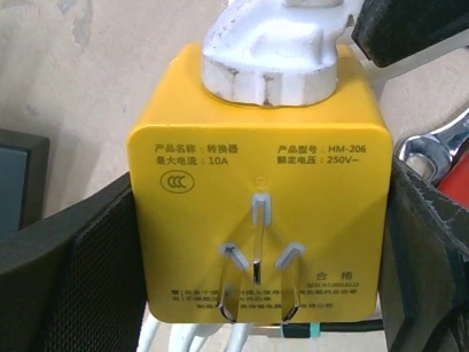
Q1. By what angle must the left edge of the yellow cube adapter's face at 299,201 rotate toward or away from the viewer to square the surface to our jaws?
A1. turn it away from the viewer by 2 degrees

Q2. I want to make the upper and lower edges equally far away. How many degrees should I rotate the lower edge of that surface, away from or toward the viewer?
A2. turn it toward the viewer by 32 degrees

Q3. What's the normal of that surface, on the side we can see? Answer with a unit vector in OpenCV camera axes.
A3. x=-0.08, y=0.49, z=-0.87

